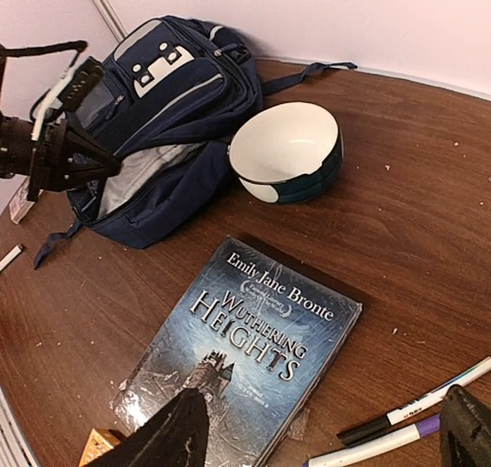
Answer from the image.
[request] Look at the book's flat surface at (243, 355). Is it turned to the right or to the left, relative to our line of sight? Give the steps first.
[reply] Normal (right, down, forward): [-0.38, -0.49, -0.78]
Result: left
